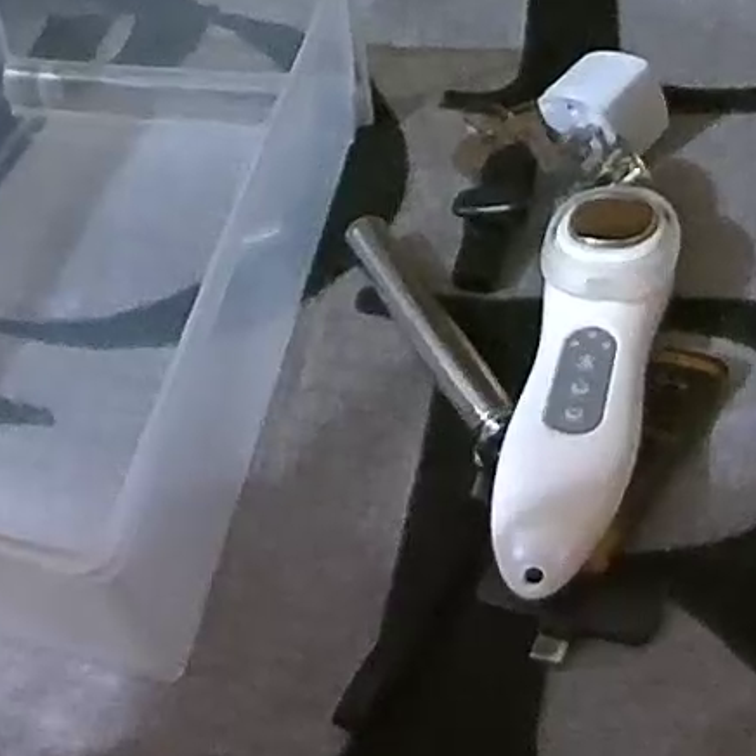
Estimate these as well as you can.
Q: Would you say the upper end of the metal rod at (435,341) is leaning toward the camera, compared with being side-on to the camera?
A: no
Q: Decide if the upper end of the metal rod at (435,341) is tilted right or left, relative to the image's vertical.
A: left
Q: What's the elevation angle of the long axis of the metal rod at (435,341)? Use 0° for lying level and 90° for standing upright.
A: 1°
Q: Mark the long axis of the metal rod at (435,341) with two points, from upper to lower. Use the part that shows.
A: (352,223) and (521,456)
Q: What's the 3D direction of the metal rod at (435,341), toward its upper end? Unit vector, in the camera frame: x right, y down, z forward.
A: x=-0.40, y=-0.67, z=0.63
